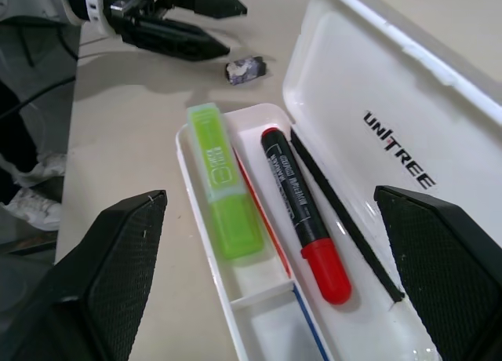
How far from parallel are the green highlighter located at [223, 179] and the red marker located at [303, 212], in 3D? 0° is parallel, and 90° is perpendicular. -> 9°
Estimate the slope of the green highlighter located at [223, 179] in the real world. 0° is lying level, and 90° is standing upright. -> 11°
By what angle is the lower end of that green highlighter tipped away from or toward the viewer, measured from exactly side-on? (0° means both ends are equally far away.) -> toward the viewer by 29°
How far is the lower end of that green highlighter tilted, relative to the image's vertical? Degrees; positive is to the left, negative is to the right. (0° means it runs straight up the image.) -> -16
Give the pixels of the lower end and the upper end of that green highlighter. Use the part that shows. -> [245, 255] and [201, 104]
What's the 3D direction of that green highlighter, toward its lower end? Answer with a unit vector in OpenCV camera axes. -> (0.29, 0.85, -0.43)
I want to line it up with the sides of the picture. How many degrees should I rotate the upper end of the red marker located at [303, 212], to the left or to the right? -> turn it to the right by 22°
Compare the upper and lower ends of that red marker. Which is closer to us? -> the lower end
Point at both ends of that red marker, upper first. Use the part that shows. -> [268, 129] and [340, 303]
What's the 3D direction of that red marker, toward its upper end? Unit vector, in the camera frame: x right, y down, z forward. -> (-0.25, -0.78, 0.57)
